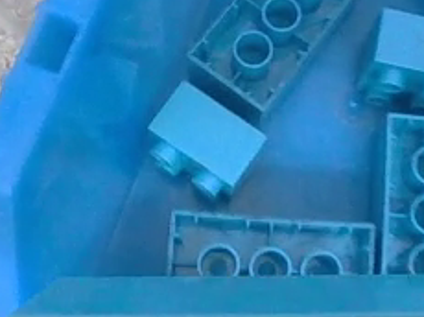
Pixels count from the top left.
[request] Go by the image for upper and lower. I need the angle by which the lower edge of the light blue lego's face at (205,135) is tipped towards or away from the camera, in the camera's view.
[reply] 12 deg towards
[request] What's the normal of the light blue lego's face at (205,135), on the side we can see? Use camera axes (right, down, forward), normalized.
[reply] (0.00, -0.18, -0.98)
